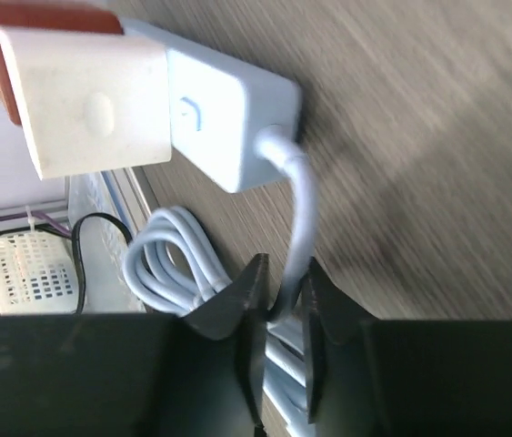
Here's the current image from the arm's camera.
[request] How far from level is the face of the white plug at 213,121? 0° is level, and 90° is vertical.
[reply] 3 degrees
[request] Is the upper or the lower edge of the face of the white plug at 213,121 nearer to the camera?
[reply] The upper edge
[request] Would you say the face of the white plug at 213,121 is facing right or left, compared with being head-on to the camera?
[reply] Left
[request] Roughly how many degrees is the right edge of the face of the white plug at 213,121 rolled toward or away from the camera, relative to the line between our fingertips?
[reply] 47 degrees toward the camera
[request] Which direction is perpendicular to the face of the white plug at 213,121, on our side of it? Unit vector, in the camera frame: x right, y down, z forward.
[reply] (-0.79, 0.25, -0.56)
